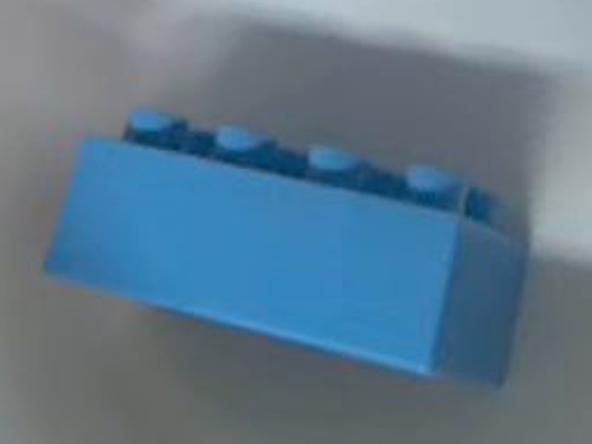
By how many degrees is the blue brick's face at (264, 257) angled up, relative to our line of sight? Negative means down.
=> 9
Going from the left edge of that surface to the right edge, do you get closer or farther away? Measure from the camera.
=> closer
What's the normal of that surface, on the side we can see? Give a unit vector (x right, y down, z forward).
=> [-0.44, -0.15, -0.89]
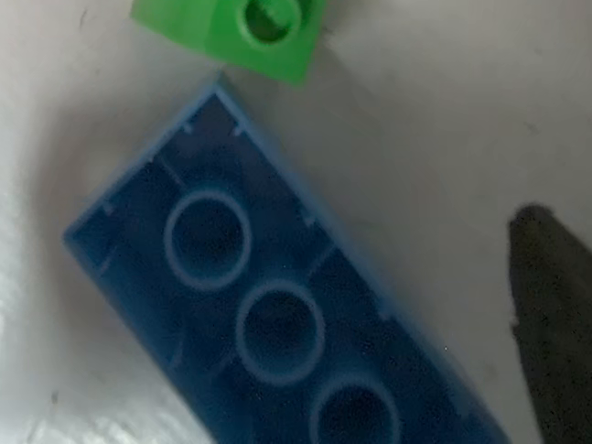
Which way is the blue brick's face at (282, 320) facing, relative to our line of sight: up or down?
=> down
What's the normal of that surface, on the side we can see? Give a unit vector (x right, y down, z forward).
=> [0.06, 0.36, -0.93]
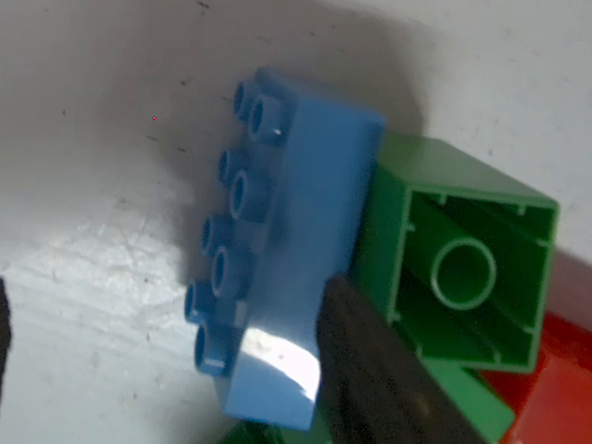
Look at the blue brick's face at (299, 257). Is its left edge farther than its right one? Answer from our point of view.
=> no
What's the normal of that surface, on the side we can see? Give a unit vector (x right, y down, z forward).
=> [0.28, 0.39, -0.87]
